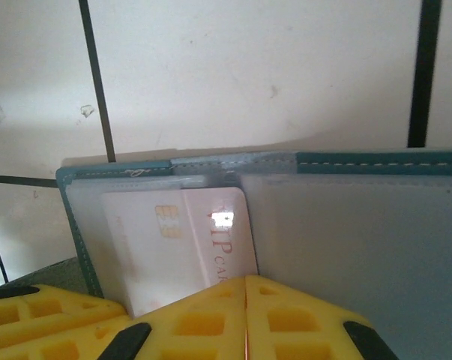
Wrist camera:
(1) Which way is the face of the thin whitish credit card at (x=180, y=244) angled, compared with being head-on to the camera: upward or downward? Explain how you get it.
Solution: Normal (right, down, forward): [-0.41, 0.28, -0.87]
Result: Down.
